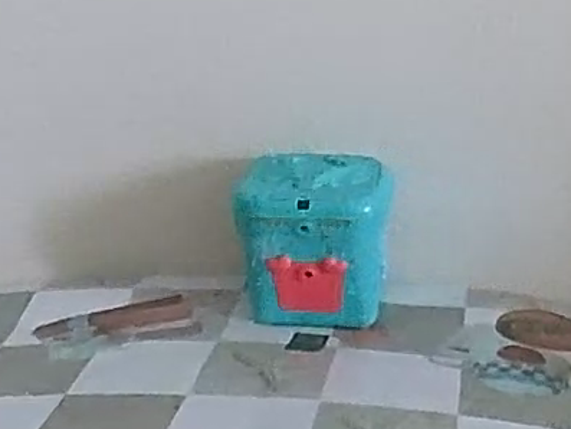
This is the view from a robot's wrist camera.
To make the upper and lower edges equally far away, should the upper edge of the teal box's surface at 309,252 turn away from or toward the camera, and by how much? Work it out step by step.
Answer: Normal (right, down, forward): (-0.16, 0.46, -0.87)
Result: Turn it 30° away from the camera.
